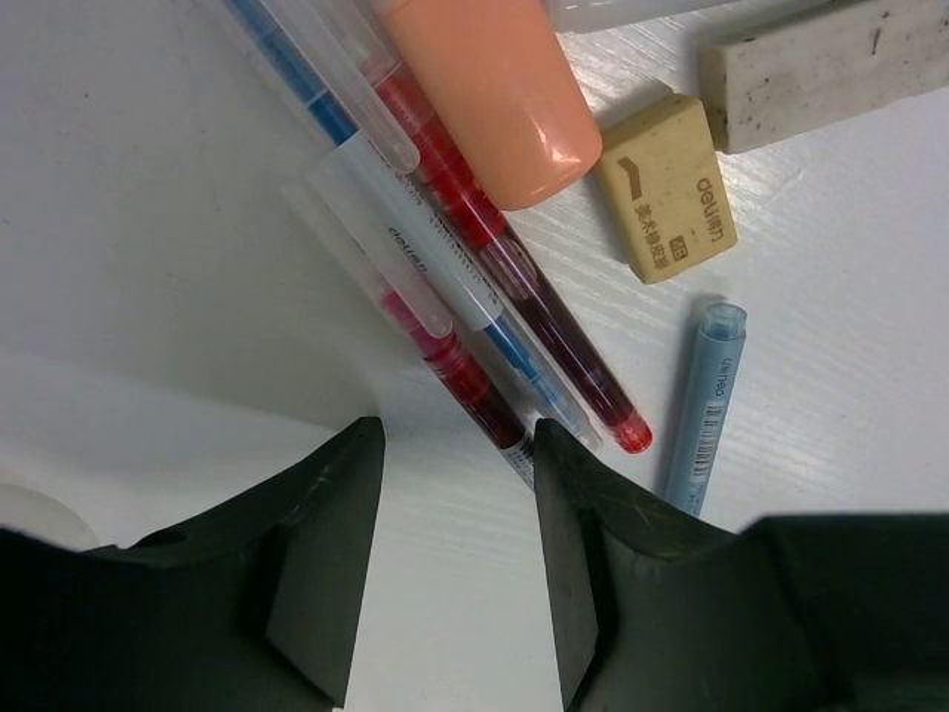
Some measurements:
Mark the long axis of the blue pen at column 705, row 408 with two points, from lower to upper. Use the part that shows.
column 681, row 511 and column 728, row 303
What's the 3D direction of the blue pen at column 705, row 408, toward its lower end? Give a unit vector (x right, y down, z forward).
(0.02, 0.86, 0.51)
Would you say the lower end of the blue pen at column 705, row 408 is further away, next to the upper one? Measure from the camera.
yes
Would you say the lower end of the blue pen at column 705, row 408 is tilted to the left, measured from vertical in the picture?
yes
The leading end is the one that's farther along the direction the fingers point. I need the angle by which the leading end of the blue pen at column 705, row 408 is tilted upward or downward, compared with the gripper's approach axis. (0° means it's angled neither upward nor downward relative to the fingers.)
71 degrees up
